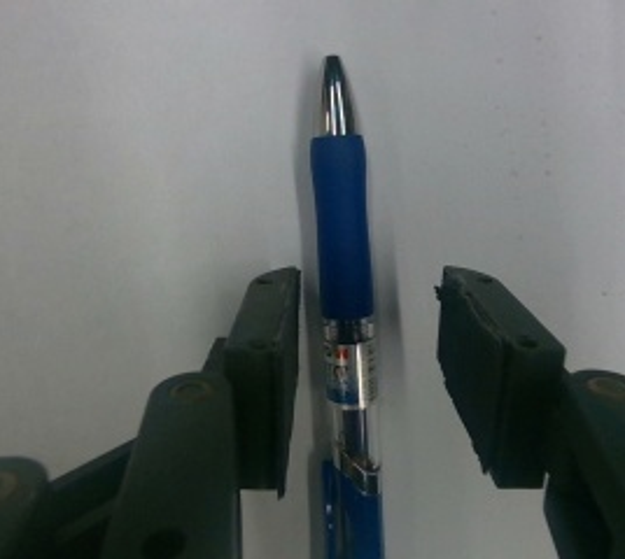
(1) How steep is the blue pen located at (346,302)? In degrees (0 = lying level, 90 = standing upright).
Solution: 2°
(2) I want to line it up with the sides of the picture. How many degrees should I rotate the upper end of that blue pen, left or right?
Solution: turn it right by 3°
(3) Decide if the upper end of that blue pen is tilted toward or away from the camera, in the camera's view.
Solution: toward
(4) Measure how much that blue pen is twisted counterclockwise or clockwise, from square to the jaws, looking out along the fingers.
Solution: counterclockwise by 4°
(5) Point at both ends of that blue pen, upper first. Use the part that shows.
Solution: (333,56) and (359,558)
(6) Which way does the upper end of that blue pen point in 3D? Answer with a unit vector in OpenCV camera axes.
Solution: x=-0.06, y=-0.99, z=-0.15
